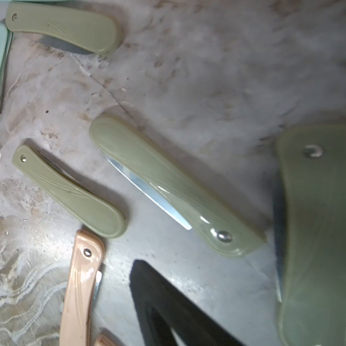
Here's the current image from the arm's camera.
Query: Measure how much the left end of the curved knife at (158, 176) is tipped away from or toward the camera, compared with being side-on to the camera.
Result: 3 degrees toward
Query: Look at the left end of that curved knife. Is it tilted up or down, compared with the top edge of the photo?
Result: up
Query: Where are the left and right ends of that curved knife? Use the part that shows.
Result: (92, 122) and (252, 252)
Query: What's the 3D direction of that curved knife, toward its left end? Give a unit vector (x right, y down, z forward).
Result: [-0.75, -0.65, -0.07]
